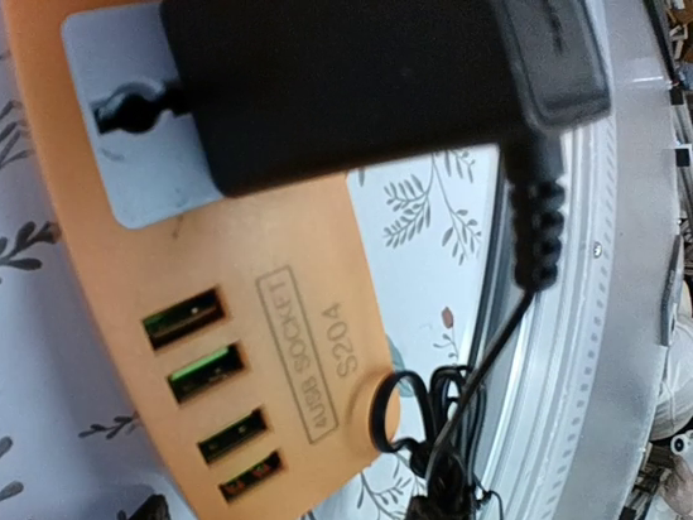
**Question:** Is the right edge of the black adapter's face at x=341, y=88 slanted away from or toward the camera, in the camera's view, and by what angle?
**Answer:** 37 degrees toward.

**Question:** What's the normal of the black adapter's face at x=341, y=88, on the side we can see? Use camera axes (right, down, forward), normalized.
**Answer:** x=-0.60, y=0.33, z=-0.73

